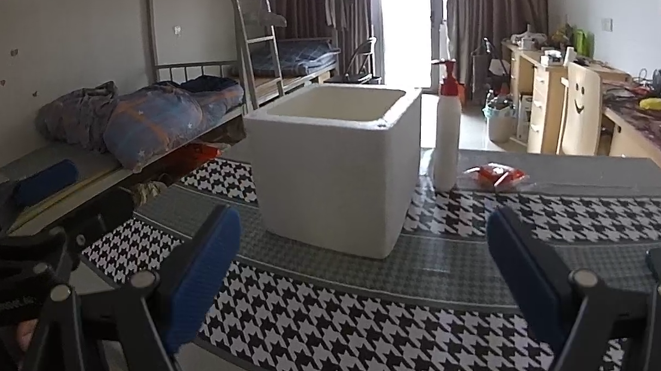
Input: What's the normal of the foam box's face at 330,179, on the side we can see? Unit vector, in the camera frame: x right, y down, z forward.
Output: (-0.42, 0.47, -0.77)
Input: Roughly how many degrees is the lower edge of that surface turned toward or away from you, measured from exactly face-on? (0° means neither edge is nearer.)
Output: Away from me by 30°.
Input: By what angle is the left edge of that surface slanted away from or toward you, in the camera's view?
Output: Away from me by 28°.
